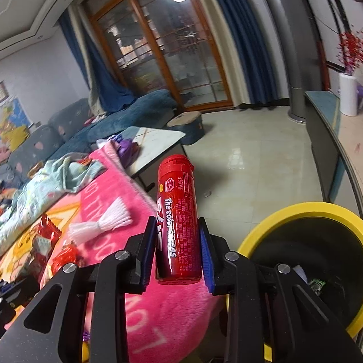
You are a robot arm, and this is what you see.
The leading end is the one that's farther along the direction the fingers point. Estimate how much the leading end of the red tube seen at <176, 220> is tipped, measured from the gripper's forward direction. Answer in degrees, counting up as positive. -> 38
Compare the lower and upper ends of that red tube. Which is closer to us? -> the lower end
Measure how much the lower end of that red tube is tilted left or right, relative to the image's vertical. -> right by 3 deg
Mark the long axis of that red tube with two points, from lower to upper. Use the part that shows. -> <180, 284> and <172, 154>
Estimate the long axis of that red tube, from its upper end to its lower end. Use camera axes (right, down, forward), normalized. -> x=0.07, y=0.81, z=-0.58
